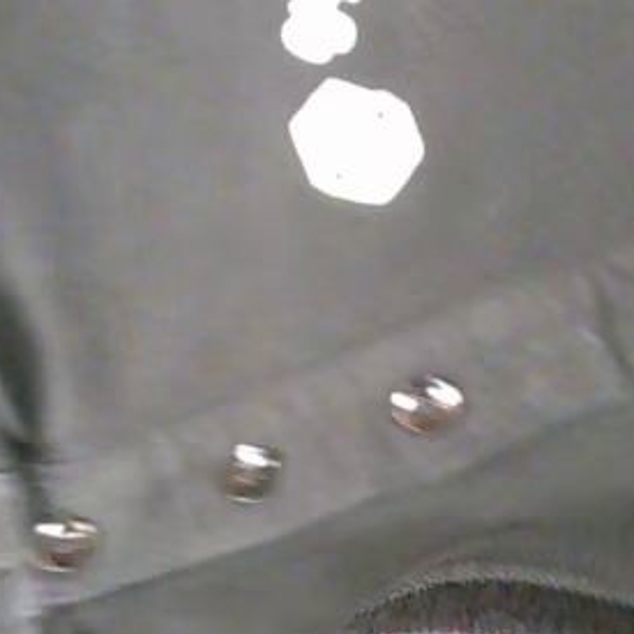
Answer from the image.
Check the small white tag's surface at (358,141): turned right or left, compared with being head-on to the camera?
left
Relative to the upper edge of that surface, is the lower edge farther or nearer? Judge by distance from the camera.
nearer
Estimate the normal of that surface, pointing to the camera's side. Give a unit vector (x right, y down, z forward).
[-0.19, -0.16, -0.97]
